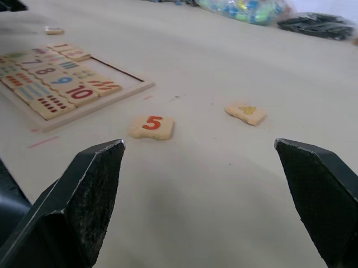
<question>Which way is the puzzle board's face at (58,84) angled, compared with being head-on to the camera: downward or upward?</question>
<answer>Up</answer>
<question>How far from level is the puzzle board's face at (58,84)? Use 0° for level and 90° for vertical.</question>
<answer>1°</answer>
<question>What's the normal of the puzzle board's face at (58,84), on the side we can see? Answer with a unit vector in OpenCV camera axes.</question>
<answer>[0.09, -0.77, -0.63]</answer>
